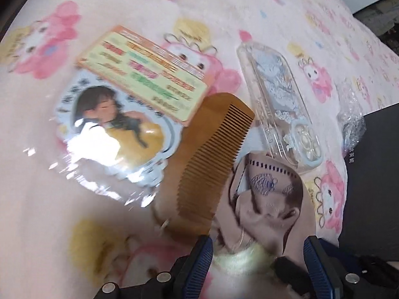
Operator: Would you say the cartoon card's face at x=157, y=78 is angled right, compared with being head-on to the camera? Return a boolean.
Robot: True
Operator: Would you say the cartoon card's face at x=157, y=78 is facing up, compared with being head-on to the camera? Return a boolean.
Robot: True
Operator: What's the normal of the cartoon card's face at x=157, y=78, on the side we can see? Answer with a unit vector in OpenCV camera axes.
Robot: (0.39, -0.28, -0.88)
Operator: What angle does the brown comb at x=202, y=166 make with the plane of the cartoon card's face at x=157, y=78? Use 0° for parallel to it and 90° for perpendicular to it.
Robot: 0 deg.
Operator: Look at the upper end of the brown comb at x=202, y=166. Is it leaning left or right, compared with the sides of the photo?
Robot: Right.
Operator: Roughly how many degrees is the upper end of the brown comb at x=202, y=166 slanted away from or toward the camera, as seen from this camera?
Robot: Away by 25 deg.
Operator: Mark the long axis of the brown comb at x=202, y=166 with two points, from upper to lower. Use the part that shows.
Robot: x=237, y=97 and x=173, y=238
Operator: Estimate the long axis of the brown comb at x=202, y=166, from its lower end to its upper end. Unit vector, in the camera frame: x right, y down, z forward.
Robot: (0.39, -0.81, 0.43)
